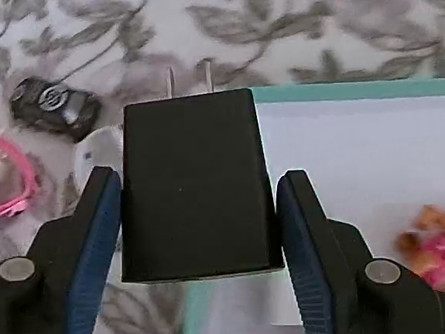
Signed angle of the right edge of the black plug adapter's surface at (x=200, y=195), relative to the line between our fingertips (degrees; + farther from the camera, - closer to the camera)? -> -12
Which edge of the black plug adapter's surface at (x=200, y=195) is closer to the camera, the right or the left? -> the right edge
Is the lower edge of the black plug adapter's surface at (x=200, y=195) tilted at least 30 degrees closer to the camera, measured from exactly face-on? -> nope
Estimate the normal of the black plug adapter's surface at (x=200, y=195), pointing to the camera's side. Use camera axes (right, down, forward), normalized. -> [-0.15, -0.28, -0.95]
